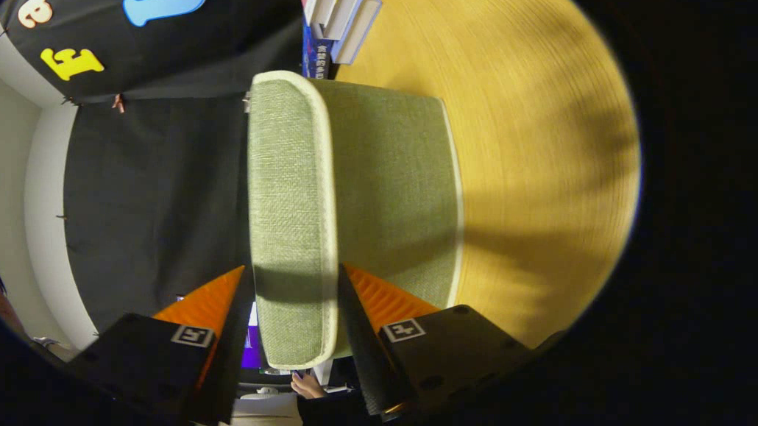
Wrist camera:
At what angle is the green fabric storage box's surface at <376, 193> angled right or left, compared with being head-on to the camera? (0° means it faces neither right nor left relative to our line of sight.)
36 degrees right
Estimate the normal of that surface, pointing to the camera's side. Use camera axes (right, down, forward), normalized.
x=0.59, y=0.05, z=-0.81
